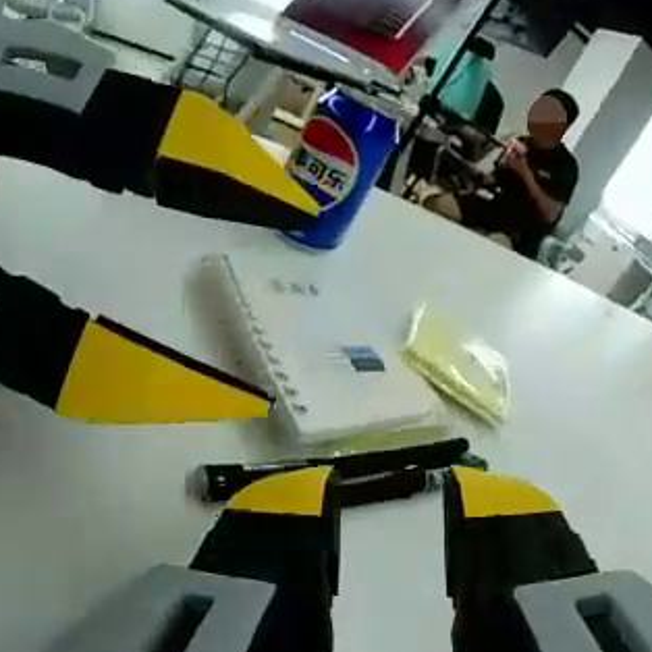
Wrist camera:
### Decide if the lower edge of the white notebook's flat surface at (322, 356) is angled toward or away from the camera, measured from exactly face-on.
Toward

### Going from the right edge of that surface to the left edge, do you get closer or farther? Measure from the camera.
Closer

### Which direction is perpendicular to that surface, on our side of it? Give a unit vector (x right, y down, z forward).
x=0.44, y=-0.71, z=-0.55

